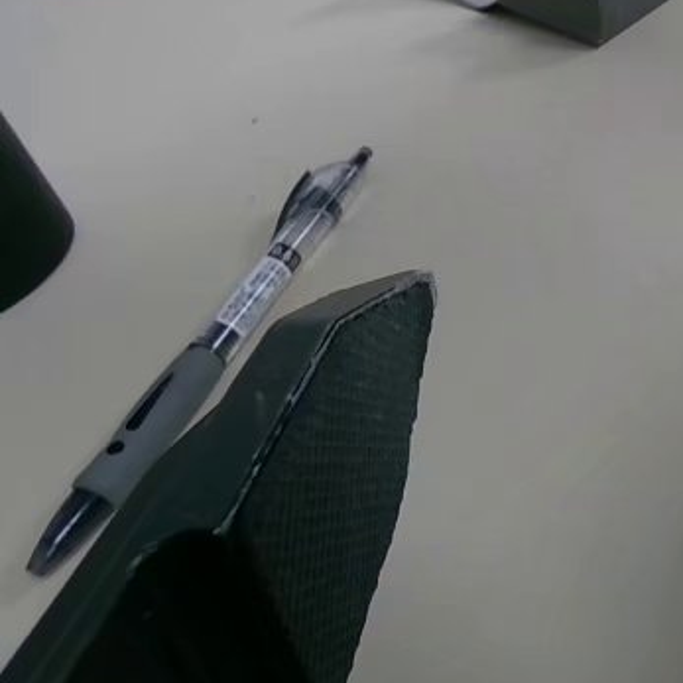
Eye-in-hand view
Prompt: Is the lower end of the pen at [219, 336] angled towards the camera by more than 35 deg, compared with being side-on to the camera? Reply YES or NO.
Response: NO

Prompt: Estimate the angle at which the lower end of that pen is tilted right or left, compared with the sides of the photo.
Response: 38 deg left

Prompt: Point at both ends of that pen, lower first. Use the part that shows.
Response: [36, 574] and [366, 146]

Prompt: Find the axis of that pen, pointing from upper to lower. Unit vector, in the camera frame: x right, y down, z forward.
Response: (-0.45, 0.76, -0.47)

